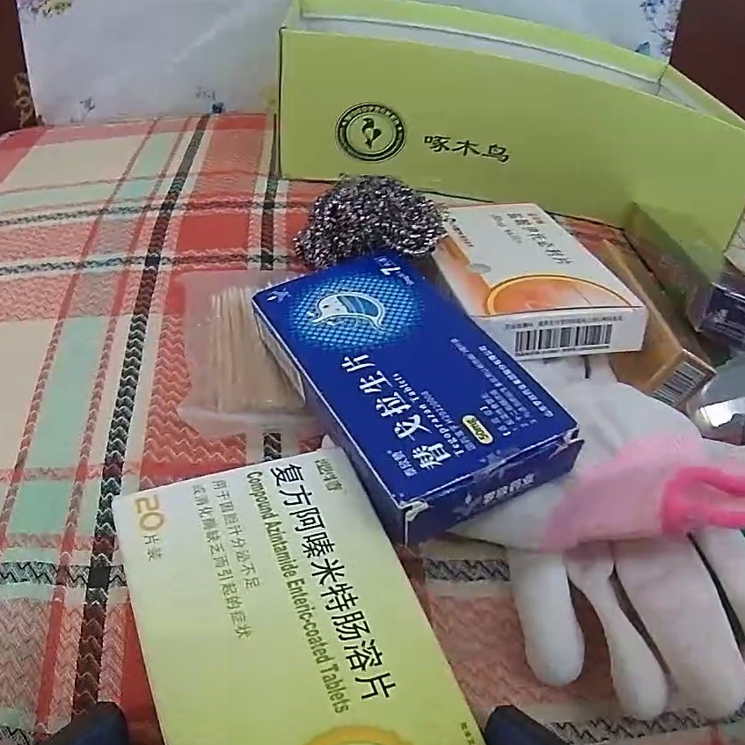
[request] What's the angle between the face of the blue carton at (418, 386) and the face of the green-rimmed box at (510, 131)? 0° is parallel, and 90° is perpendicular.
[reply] 87°
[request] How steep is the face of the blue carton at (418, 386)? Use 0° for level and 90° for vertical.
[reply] 10°
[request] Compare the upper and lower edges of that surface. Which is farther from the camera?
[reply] upper
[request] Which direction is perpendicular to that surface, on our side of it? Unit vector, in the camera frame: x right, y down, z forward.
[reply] (-0.05, -0.76, -0.65)
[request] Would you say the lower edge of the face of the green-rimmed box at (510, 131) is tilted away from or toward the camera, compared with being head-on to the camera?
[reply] away
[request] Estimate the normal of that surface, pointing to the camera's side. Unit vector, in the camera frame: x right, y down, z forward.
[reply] (0.03, 0.68, -0.73)
